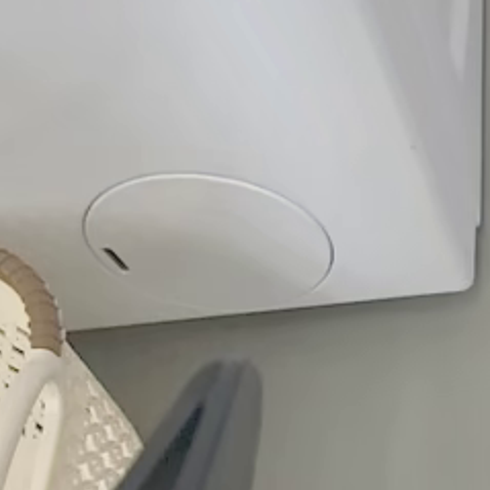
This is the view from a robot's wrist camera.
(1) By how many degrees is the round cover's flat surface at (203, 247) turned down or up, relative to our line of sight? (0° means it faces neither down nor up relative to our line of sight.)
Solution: Down by 58 degrees
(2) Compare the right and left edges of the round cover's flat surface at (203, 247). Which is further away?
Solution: The left edge
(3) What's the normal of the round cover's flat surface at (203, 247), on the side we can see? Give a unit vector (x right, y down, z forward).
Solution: [-0.11, 0.84, -0.54]
